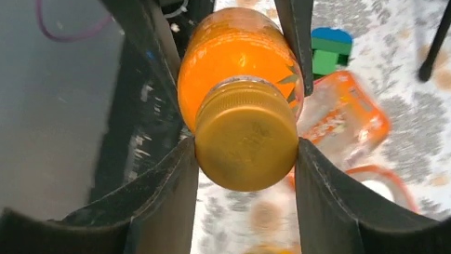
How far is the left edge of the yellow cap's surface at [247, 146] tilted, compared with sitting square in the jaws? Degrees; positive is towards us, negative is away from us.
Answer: 3
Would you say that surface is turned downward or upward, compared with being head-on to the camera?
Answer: down
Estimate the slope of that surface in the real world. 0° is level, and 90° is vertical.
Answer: 50°
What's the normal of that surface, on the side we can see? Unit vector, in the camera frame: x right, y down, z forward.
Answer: [-0.03, 0.45, -0.89]
